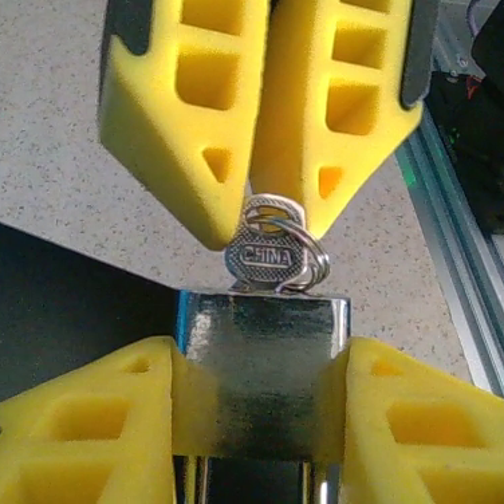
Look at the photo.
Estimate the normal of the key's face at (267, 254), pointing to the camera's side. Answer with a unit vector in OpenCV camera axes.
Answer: (-0.09, -0.19, -0.98)
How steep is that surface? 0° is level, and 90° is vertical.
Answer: 26°.
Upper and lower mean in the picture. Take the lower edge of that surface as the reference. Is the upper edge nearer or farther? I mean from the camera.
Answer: Farther.
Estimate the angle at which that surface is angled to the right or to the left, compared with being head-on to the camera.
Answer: To the left by 4°.
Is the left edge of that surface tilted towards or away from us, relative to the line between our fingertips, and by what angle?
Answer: Away from us by 4°.
